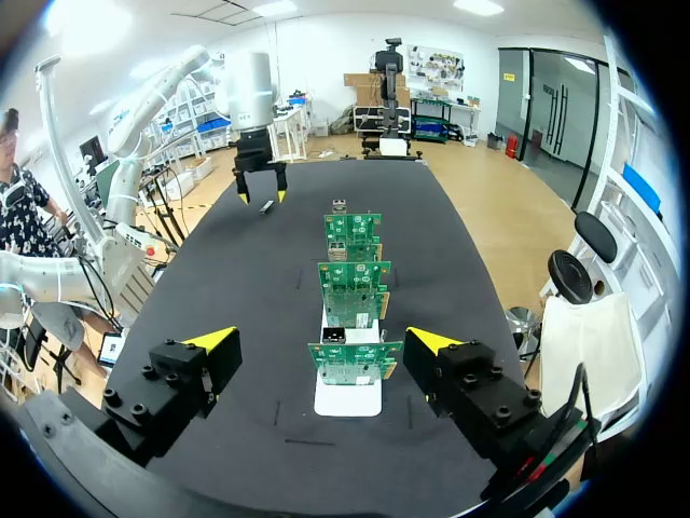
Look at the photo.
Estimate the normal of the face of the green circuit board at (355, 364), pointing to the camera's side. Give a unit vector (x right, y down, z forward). x=-0.01, y=0.71, z=-0.70
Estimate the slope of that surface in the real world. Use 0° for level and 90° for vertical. 90°
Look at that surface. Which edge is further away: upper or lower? The lower edge
